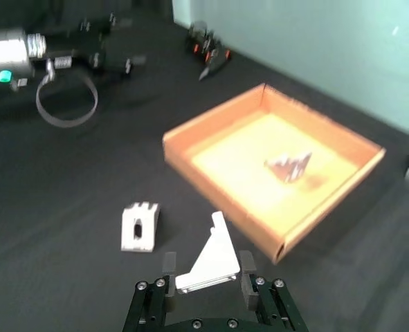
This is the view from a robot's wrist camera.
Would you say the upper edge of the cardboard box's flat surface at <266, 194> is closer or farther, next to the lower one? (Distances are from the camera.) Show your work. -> Normal (right, down, forward): [0.04, -0.68, -0.74]
Result: farther
